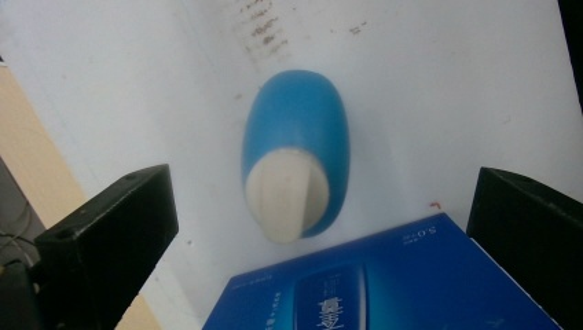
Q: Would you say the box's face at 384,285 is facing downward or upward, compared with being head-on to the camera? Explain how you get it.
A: Normal (right, down, forward): [-0.36, -0.91, -0.19]
Result: Up.
